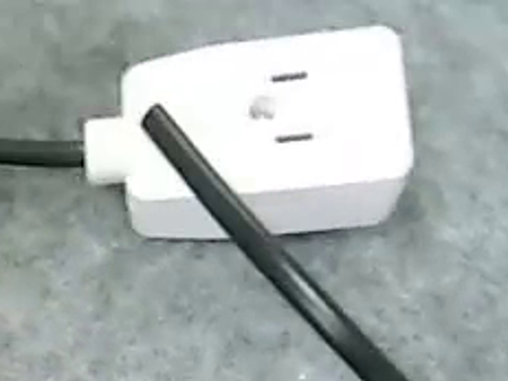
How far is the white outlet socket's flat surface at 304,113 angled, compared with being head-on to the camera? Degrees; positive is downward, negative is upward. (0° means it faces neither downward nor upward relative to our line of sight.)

-33

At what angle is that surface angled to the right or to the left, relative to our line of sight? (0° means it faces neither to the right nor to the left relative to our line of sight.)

Right by 7°.

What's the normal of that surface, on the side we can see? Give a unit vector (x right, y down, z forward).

[0.07, -0.48, -0.87]

